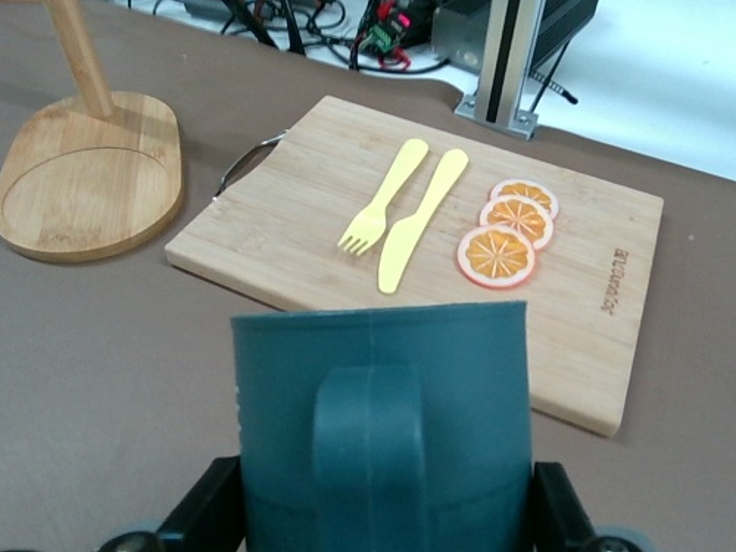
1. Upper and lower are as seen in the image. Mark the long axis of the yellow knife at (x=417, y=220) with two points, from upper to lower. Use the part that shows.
(x=461, y=151) and (x=374, y=287)
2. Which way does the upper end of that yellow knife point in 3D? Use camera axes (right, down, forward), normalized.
(0.44, -0.67, 0.60)
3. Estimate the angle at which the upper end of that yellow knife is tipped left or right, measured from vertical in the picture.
right by 33 degrees
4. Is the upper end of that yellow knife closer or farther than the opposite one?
farther
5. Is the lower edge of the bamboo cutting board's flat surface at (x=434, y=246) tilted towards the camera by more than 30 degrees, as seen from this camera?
yes
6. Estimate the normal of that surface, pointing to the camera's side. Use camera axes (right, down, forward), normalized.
(0.01, -0.67, -0.74)
